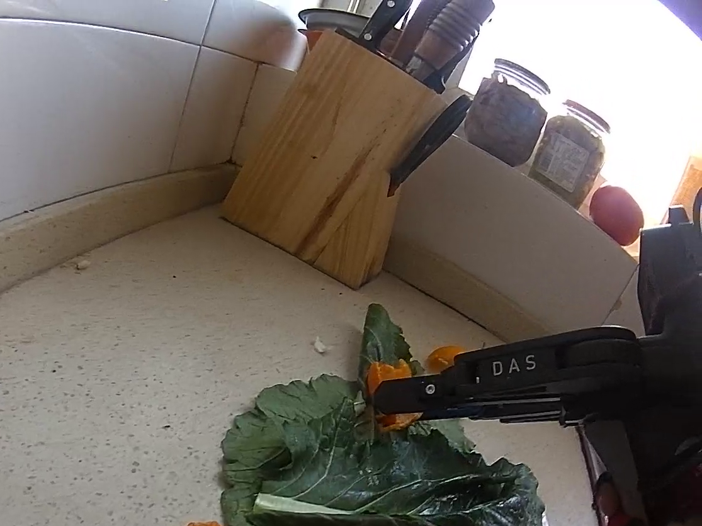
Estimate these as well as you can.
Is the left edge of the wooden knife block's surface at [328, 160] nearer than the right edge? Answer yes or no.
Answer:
no
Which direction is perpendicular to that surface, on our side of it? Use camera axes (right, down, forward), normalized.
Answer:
(-0.35, 0.18, -0.92)
